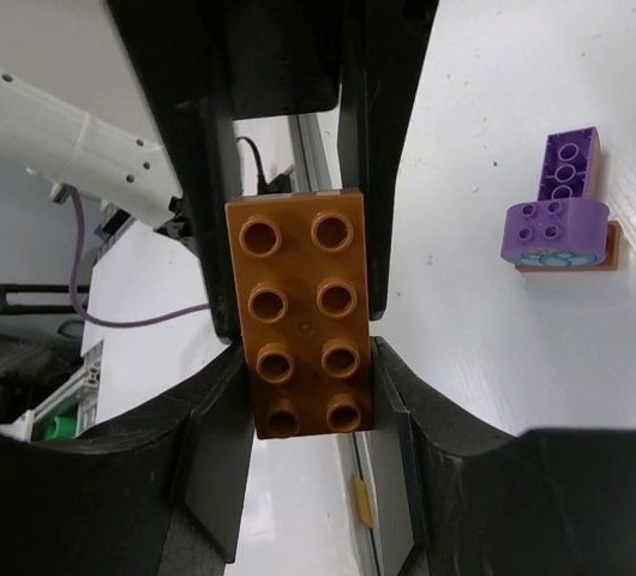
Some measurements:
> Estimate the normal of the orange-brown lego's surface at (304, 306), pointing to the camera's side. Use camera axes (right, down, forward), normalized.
(0.03, 0.27, -0.96)
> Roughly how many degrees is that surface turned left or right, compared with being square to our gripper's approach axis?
4 degrees right
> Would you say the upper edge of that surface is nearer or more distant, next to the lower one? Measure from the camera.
nearer
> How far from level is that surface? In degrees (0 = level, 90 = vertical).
58 degrees
